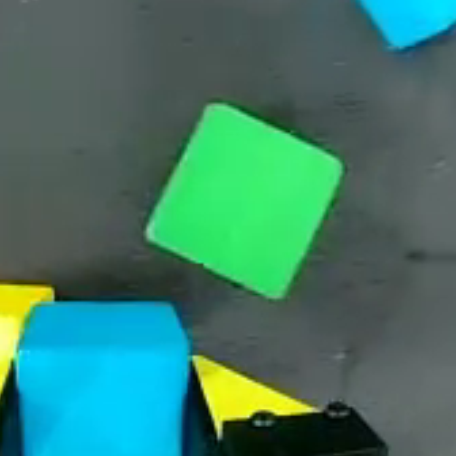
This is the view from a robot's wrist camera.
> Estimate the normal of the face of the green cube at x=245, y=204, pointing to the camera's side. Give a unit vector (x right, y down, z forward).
[0.10, 0.10, -0.99]
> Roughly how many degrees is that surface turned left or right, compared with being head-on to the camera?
7° right.
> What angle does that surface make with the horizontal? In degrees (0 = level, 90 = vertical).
1°.
